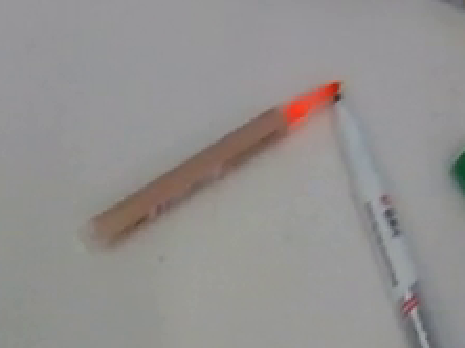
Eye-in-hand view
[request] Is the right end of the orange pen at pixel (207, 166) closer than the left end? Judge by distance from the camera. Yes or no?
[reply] no
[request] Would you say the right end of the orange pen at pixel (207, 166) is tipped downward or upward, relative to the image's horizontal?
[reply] upward
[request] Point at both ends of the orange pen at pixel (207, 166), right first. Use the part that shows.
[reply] (339, 84) and (88, 240)
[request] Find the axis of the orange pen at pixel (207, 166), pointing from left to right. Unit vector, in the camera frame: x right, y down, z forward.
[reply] (0.79, -0.48, 0.39)
